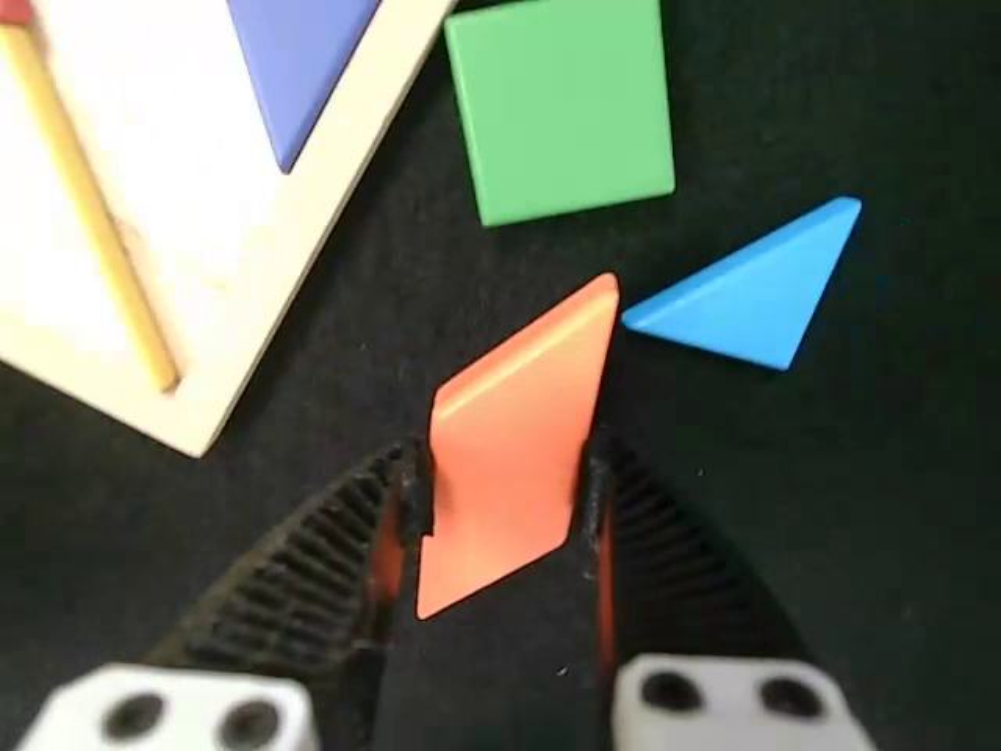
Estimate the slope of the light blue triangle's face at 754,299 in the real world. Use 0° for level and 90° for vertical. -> 1°
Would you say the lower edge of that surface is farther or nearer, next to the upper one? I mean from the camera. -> farther
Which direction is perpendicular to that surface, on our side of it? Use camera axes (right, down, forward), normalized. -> (0.03, 0.38, -0.92)
